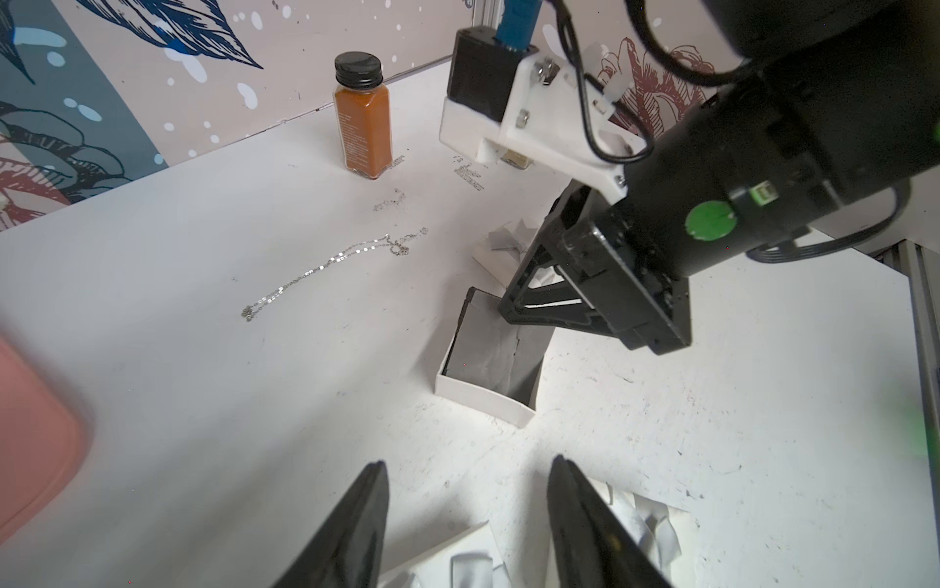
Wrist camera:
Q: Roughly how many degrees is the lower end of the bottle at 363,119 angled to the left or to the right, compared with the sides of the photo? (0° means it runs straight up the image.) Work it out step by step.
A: Ends: lower 371,179; upper 354,51
Result: Right by 8 degrees
